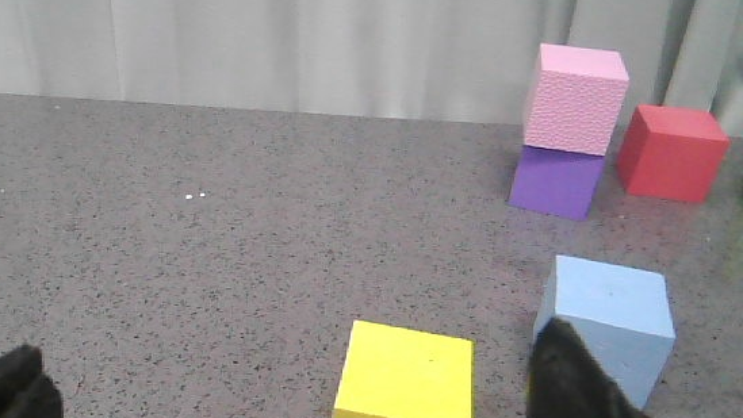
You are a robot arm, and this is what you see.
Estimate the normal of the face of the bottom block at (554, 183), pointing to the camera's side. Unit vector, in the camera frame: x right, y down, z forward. (-0.31, 0.51, -0.80)
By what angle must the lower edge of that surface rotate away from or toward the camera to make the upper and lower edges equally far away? turn it toward the camera by 29°
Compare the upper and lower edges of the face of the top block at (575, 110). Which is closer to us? upper
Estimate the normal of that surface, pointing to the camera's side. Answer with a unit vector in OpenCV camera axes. (-0.20, 0.50, -0.84)
